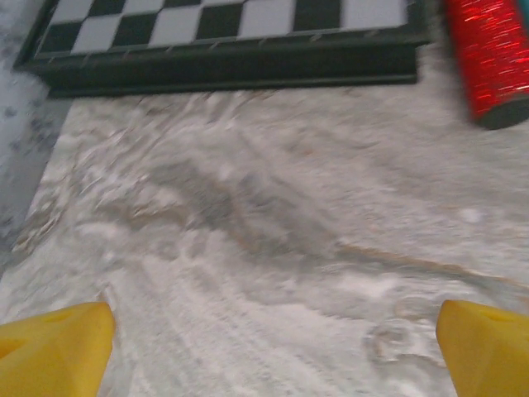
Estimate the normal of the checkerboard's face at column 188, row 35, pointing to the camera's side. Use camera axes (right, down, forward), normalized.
(-0.22, -0.33, -0.92)
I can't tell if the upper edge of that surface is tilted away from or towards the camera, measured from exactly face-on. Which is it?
away
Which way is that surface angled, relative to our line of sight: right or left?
left
